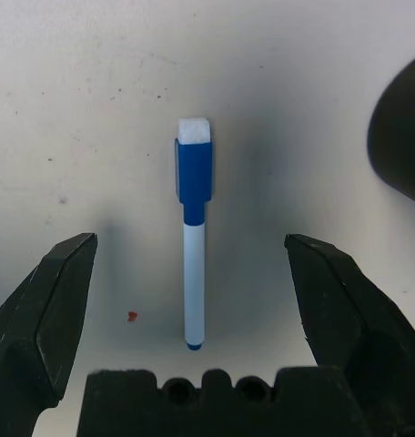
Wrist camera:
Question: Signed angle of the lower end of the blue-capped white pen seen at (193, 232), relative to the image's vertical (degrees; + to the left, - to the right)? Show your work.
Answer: Ends: lower (194, 350); upper (192, 118)
Result: -1

